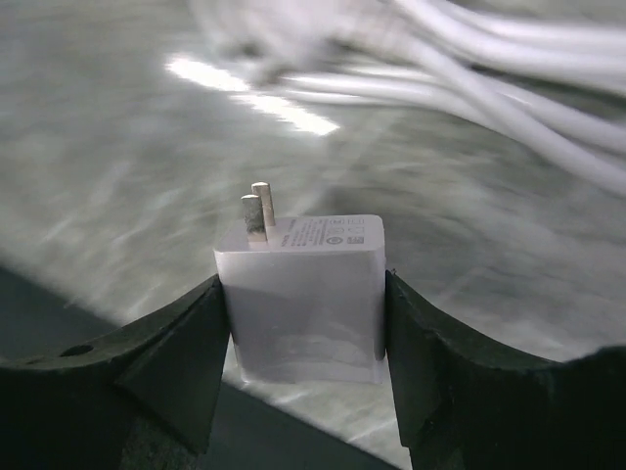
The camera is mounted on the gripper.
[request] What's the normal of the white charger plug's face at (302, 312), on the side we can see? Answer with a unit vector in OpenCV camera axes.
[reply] x=-0.15, y=0.38, z=-0.91
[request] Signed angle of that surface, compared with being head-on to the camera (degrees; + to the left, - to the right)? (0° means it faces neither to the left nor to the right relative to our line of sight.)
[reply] 12
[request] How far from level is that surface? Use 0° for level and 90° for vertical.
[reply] 10 deg.
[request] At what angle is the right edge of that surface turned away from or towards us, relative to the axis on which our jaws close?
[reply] 7 deg towards us.
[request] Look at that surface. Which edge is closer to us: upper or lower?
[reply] The upper edge.
